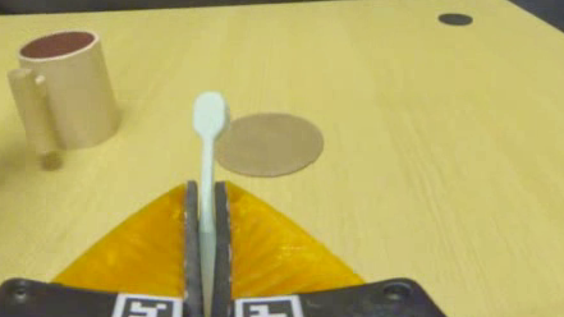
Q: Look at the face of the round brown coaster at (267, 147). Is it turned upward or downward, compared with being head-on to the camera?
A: up
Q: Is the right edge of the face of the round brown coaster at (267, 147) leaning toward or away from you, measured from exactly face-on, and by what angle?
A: toward by 4 deg
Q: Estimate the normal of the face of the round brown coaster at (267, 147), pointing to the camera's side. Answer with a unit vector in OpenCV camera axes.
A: x=-0.03, y=-0.74, z=-0.67
